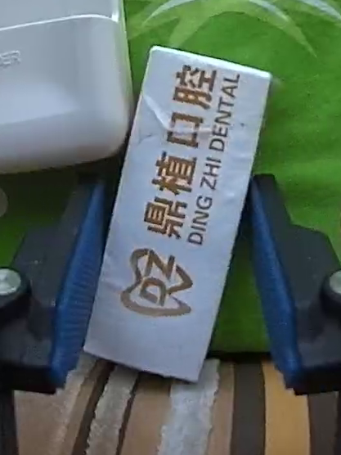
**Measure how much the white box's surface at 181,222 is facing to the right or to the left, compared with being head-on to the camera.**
5° left

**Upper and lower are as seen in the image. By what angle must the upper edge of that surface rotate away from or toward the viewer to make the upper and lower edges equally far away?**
Turn it 8° away from the viewer

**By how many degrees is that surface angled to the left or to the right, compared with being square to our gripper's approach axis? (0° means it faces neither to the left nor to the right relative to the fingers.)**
6° left

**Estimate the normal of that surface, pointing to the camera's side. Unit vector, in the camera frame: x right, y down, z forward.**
x=-0.11, y=0.15, z=-0.98

